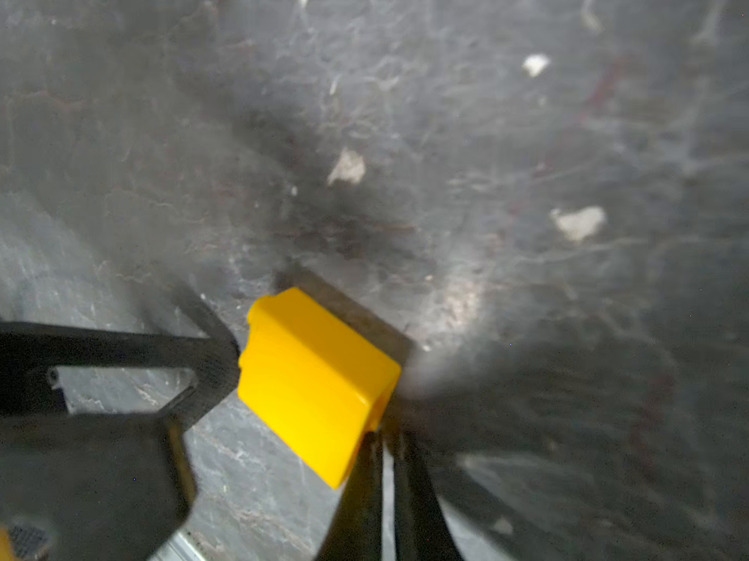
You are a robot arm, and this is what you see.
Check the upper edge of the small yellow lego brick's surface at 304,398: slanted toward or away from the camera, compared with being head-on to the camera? Toward
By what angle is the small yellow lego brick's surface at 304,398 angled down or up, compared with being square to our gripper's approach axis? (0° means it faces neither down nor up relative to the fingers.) Up by 19 degrees
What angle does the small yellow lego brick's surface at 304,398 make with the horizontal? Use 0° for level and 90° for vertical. 7 degrees
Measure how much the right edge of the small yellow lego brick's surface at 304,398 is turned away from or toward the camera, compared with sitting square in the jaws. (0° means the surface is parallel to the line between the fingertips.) Toward by 27 degrees
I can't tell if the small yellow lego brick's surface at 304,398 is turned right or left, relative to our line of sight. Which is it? Left
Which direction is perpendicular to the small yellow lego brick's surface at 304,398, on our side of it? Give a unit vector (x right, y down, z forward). x=-0.51, y=0.20, z=-0.84
